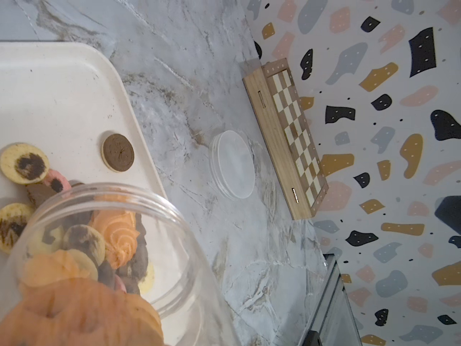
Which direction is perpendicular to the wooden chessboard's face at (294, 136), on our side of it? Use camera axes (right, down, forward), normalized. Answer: (0.85, -0.26, -0.47)
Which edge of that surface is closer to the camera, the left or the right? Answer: The left edge
